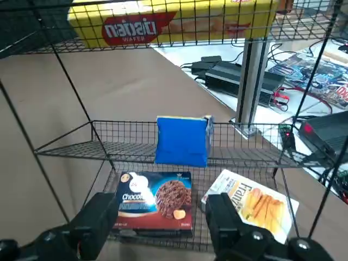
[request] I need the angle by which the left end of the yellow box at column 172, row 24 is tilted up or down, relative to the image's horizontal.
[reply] Down by 1 degree.
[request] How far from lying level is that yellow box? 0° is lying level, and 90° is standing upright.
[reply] 2 degrees.
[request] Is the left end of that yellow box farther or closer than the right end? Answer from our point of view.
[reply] Farther.
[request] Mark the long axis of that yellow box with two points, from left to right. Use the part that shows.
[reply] column 69, row 27 and column 274, row 22
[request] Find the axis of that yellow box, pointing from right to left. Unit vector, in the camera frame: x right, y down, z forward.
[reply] [-0.99, -0.04, 0.14]
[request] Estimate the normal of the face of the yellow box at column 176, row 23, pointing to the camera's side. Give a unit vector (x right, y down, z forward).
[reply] [-0.10, 0.85, -0.52]
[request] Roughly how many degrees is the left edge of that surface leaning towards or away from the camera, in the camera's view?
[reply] Away by 6 degrees.
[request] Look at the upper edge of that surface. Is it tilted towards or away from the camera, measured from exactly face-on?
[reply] Towards.
